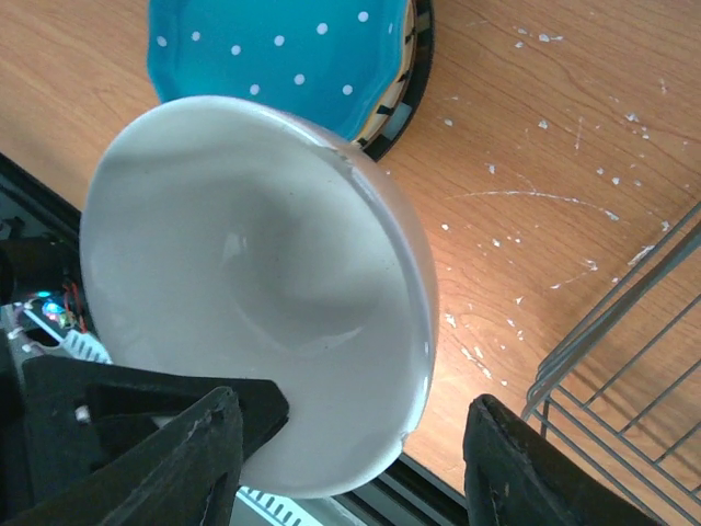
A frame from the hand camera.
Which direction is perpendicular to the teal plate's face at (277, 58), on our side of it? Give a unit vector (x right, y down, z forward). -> (-0.30, 0.07, -0.95)
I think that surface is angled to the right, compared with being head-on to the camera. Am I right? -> nope
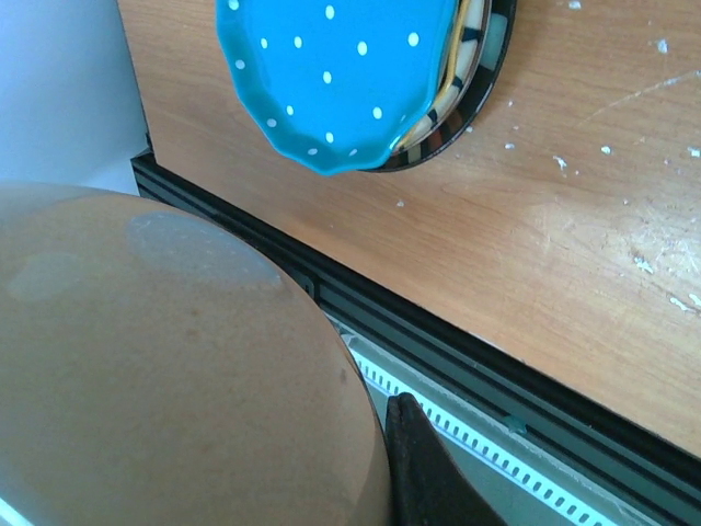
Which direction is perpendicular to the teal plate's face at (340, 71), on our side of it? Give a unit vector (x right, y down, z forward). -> (-0.67, 0.38, -0.63)
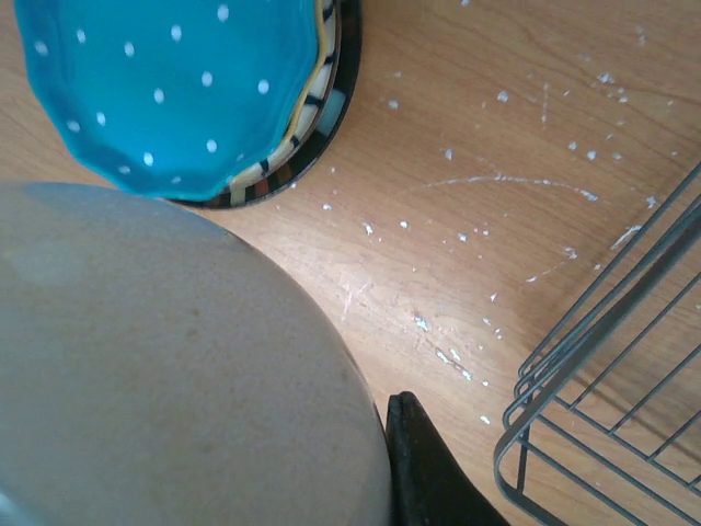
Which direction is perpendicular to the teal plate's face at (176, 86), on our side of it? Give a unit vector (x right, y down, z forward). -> (-0.28, 0.22, -0.94)
